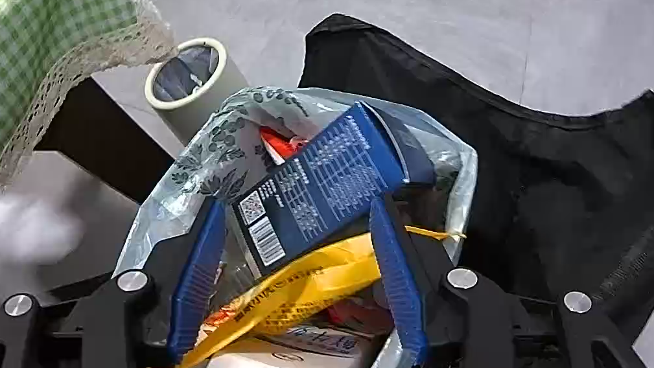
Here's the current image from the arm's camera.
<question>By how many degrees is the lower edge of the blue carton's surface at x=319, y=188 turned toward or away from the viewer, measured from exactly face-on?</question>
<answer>3 deg toward</answer>
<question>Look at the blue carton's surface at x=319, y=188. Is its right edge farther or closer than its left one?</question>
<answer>closer</answer>
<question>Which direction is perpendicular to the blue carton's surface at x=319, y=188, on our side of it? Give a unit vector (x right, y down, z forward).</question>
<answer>x=-0.50, y=-0.05, z=-0.87</answer>
